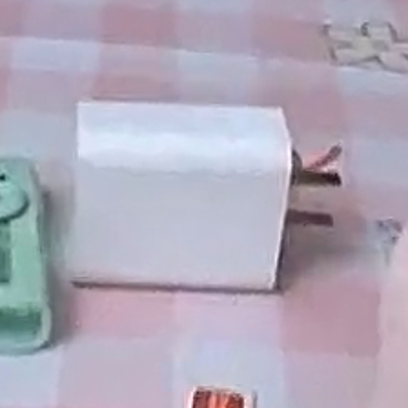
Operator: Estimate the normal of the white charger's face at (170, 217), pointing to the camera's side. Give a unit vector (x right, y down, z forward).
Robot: (0.04, 0.52, -0.85)
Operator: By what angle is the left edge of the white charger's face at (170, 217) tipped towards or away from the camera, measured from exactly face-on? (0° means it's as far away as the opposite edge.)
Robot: towards by 2 deg
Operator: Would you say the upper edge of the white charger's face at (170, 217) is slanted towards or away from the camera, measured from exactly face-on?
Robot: towards
